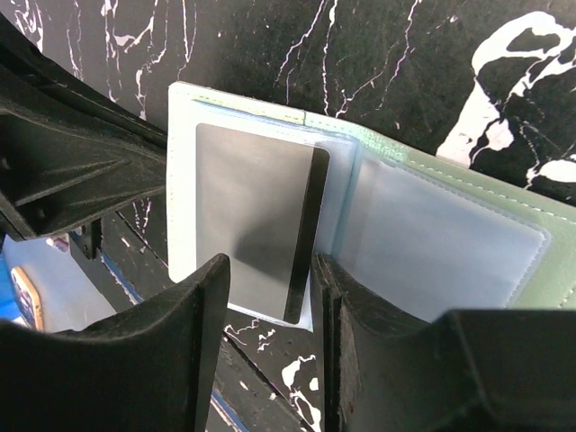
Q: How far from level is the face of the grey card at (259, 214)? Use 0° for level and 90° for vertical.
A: 18 degrees
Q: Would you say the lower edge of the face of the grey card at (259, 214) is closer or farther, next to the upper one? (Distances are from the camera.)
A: farther
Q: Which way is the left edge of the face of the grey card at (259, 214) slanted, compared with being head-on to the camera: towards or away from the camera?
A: away
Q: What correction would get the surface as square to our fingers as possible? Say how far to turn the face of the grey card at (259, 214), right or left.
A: turn it 24 degrees right
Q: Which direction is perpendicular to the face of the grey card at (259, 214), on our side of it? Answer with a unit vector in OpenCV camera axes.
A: (-0.35, 0.39, -0.85)
